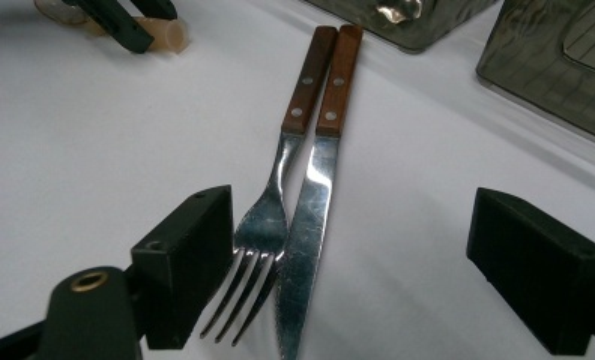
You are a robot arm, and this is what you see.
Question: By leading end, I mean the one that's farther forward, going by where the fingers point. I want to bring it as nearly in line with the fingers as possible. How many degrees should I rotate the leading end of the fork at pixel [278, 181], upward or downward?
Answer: turn it 41° down

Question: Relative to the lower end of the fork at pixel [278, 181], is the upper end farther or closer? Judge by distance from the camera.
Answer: farther

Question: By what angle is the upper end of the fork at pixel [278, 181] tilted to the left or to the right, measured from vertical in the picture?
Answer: 17° right

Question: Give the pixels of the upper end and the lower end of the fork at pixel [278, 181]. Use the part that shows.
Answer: [325, 24] and [229, 345]

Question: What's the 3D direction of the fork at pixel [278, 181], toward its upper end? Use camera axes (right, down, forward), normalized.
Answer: x=0.22, y=-0.84, z=0.50

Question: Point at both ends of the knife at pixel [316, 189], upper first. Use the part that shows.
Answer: [352, 25] and [280, 358]

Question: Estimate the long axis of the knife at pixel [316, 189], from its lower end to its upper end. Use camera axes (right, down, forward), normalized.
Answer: x=0.21, y=-0.84, z=0.50

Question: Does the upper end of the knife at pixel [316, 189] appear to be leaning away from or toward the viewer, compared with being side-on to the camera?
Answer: away

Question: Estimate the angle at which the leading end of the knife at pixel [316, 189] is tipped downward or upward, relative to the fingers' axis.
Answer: 41° up

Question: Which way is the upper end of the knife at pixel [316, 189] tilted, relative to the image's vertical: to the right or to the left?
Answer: right

